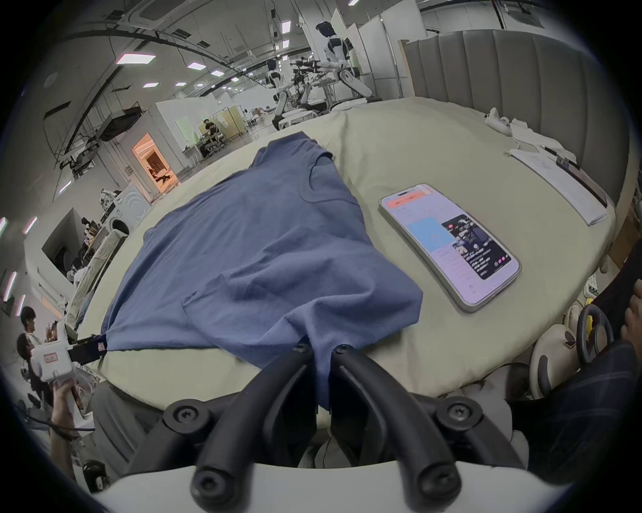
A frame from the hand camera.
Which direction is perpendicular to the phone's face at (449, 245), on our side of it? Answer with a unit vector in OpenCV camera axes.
x=-0.32, y=-0.64, z=-0.70
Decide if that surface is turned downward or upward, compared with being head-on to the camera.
up
